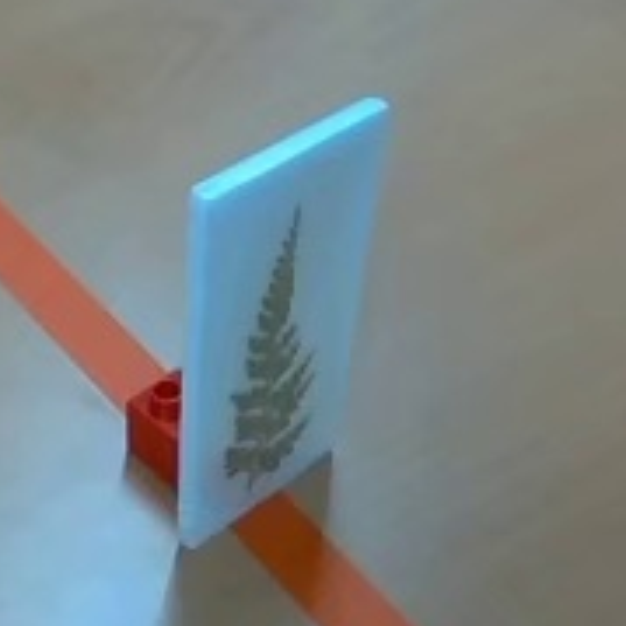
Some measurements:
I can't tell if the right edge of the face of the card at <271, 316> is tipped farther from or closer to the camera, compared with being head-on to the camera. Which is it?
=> Farther.
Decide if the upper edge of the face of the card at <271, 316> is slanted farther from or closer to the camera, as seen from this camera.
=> Closer.
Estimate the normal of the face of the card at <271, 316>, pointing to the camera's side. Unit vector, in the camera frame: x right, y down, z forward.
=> (0.72, 0.49, -0.49)
